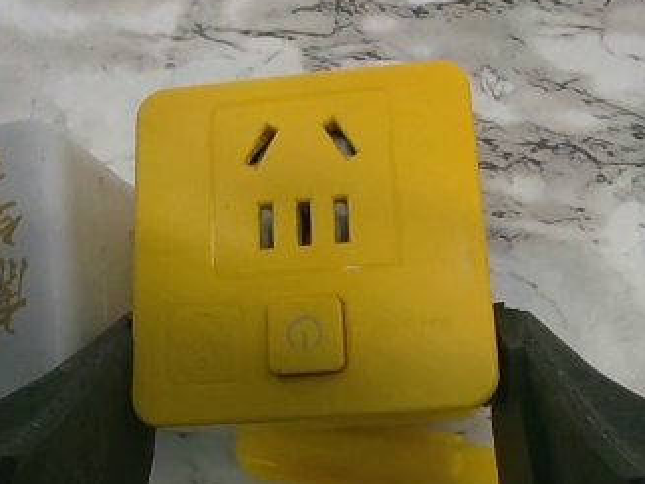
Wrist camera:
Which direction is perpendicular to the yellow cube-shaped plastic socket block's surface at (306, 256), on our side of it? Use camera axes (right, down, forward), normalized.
(-0.16, -0.26, -0.95)
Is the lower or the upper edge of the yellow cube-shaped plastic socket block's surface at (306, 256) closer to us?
the lower edge
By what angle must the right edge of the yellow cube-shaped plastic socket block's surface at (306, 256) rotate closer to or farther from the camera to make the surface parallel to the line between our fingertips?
turn it farther from the camera by 5 deg
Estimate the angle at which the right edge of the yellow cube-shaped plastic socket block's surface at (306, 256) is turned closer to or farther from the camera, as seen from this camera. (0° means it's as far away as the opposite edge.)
closer to the camera by 11 deg
